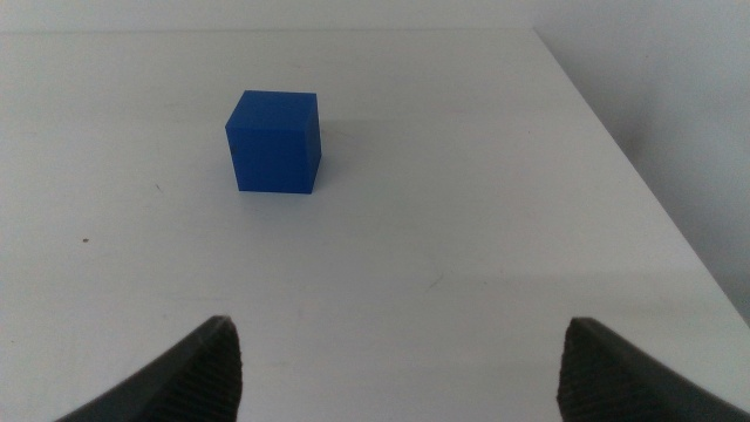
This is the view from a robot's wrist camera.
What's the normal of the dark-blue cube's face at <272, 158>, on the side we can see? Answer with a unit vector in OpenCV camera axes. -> [-0.02, 0.67, -0.74]
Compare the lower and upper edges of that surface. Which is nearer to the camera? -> Upper.
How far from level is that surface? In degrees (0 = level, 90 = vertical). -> 87°.
